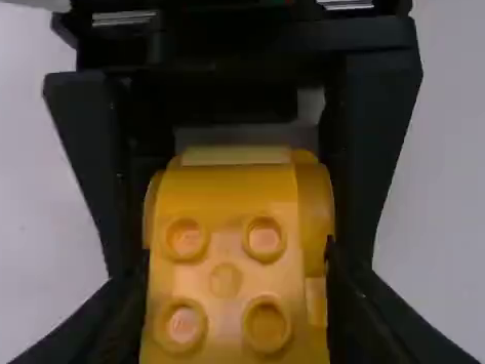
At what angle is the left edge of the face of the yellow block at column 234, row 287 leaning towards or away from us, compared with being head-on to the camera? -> Away from us by 2 degrees.
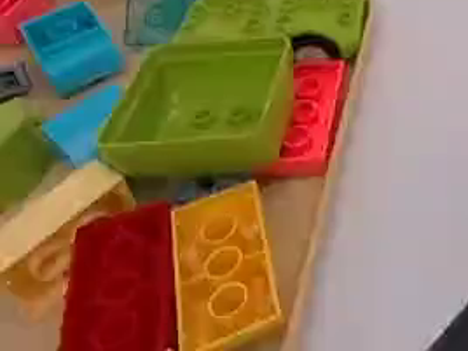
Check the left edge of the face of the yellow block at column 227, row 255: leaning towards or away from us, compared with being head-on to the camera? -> Away from us.
